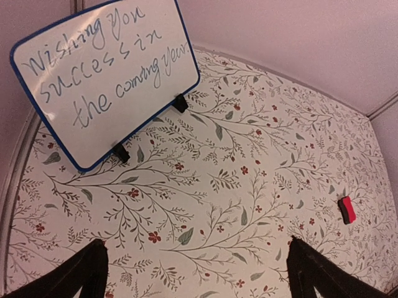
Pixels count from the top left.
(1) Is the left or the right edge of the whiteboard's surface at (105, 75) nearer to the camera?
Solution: The left edge
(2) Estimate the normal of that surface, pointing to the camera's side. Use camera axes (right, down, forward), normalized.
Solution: (0.75, 0.23, -0.62)
